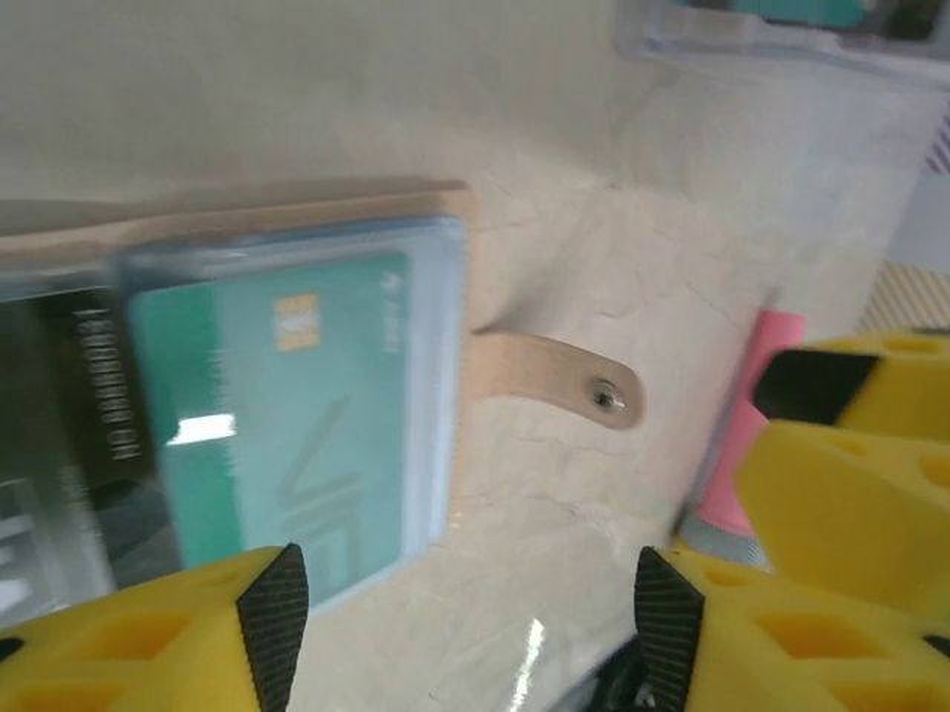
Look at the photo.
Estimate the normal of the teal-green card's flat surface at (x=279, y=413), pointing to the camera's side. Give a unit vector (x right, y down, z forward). [0.69, 0.34, -0.64]
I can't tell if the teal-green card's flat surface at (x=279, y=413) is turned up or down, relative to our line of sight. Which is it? down
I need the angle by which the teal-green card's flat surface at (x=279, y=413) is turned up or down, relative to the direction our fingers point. down by 2 degrees
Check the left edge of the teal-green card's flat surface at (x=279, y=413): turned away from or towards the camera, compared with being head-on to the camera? towards
